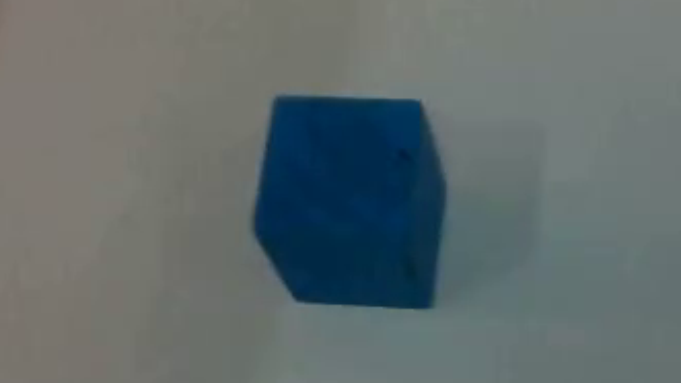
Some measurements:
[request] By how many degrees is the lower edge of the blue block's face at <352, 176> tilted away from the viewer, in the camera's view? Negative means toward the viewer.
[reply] -33
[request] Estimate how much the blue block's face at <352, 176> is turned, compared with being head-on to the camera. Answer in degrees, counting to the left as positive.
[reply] 12
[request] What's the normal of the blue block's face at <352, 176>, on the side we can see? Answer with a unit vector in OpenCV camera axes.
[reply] x=-0.18, y=-0.52, z=-0.83
